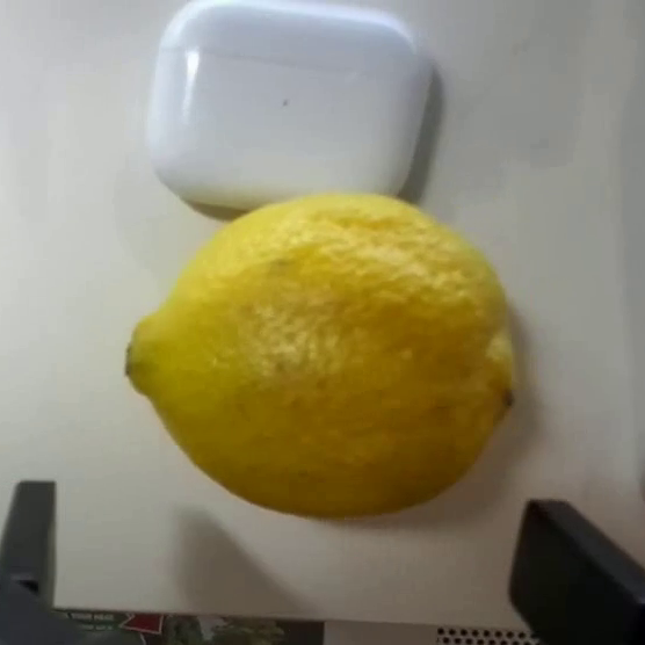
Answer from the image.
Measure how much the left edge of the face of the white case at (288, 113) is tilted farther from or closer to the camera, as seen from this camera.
4° closer
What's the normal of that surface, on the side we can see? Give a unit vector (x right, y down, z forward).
x=0.12, y=0.03, z=-0.99
